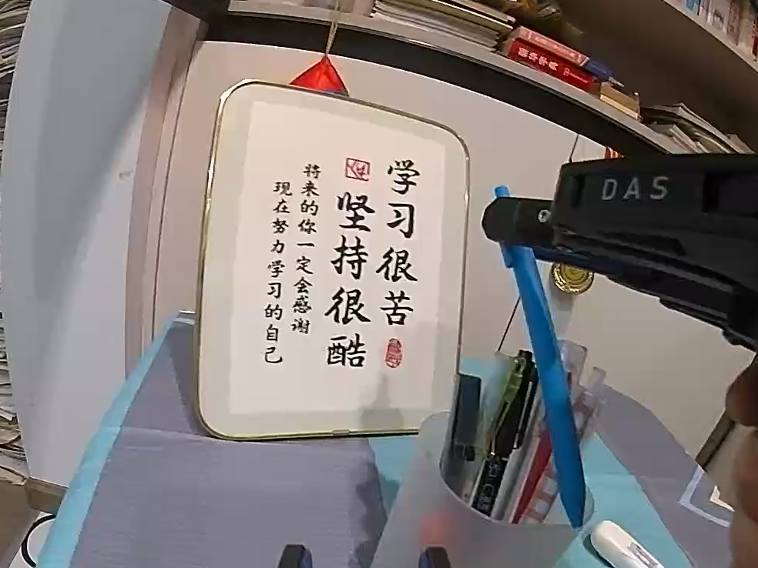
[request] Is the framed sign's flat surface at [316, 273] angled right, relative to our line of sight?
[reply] yep
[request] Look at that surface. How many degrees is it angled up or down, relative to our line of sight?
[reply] 7 degrees up
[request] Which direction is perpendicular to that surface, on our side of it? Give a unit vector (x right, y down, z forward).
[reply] [0.47, -0.08, -0.88]
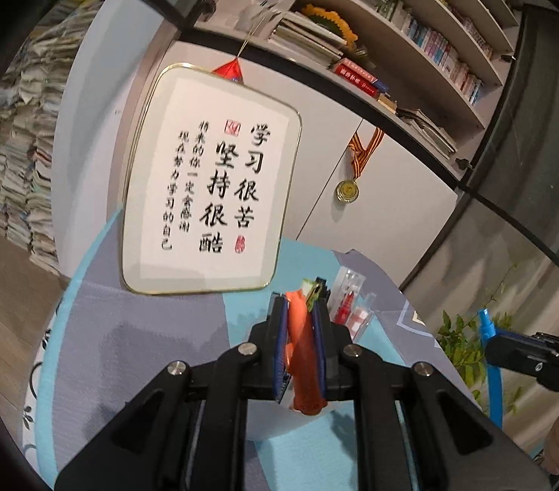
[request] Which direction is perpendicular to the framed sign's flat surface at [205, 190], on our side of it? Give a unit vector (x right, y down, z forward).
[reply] [0.59, 0.22, -0.78]
